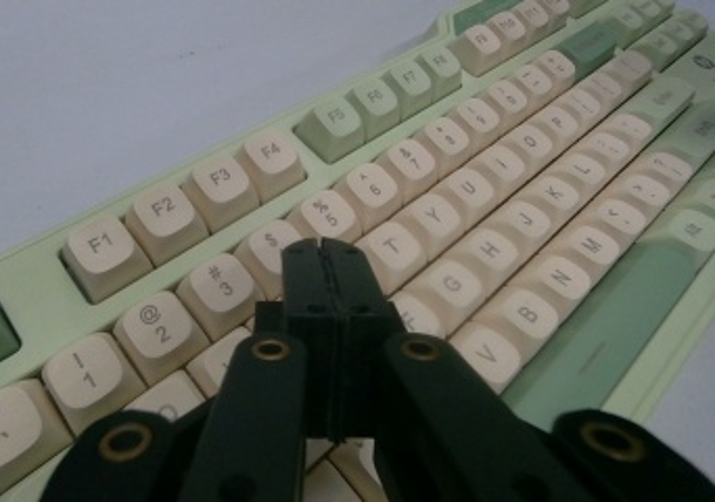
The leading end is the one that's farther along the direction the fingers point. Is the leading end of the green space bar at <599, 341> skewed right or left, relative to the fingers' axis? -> right
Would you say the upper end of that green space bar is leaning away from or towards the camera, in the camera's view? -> away
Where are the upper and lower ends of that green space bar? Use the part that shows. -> <679, 250> and <528, 423>
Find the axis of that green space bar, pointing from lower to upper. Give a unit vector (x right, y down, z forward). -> x=0.69, y=-0.47, z=0.54
